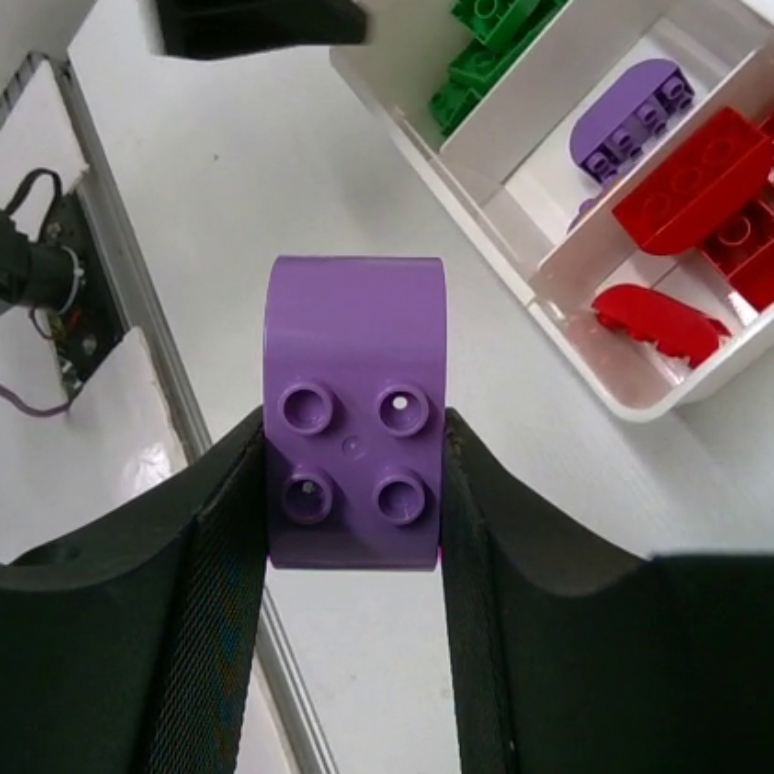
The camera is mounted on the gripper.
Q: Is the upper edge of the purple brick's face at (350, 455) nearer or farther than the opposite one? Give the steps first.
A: Normal (right, down, forward): [-0.02, 0.38, -0.93]
Result: nearer
